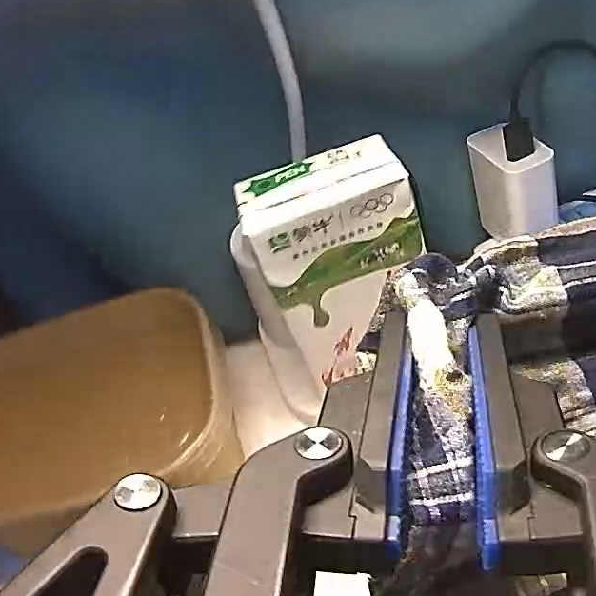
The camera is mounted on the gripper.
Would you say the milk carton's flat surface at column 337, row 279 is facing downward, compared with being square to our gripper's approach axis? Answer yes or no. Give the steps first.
Normal (right, down, forward): [0.23, 0.60, -0.77]
Fingers: [0.22, -0.44, 0.87]
Result: Yes.
